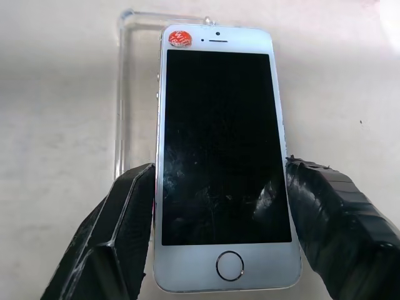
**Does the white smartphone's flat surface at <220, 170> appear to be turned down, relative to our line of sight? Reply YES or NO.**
NO

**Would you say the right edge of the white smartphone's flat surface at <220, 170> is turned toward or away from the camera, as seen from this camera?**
Away

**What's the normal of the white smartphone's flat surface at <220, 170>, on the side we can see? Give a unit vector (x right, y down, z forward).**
[0.10, -0.33, -0.94]

